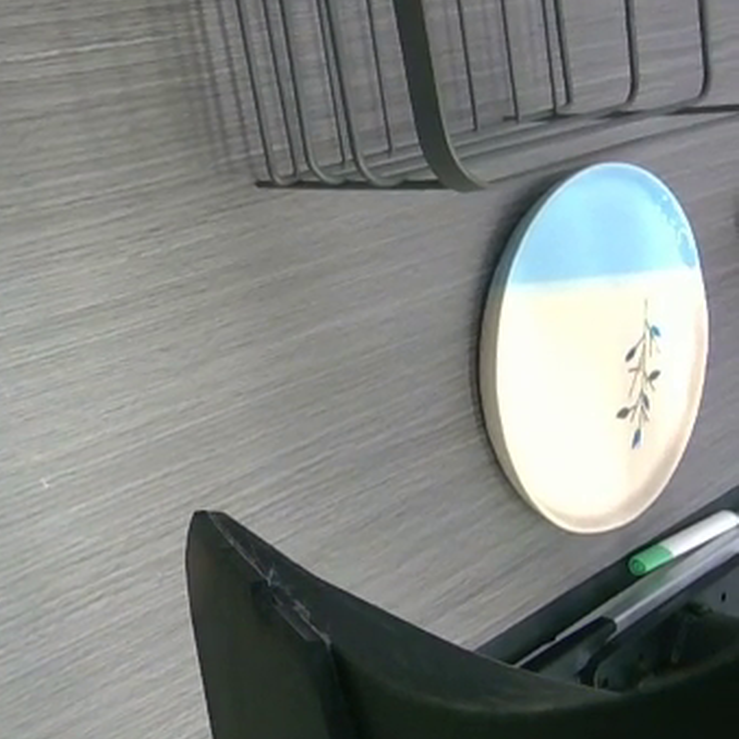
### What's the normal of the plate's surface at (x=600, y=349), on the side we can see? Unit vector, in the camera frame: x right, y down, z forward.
[0.75, 0.04, -0.66]

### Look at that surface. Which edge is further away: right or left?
Right

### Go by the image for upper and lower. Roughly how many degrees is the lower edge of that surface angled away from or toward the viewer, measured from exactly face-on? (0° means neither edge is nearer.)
4° away

